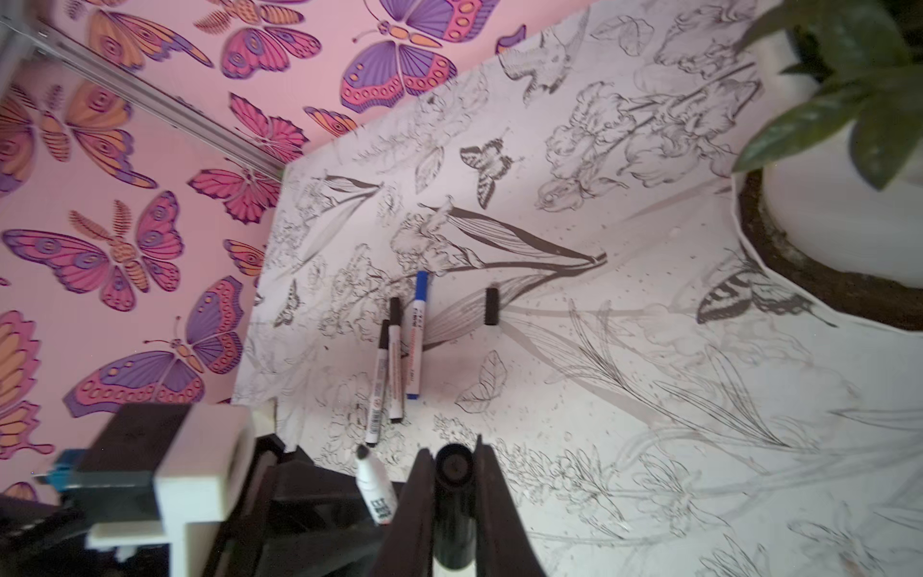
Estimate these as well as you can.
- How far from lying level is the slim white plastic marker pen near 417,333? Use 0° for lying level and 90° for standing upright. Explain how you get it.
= Ends: upper 422,271; lower 412,399
Axis, lower to upper (right, down, forward): [0.04, -0.96, 0.28]
Up: [-0.55, -0.25, -0.80]
Result: 1 degree
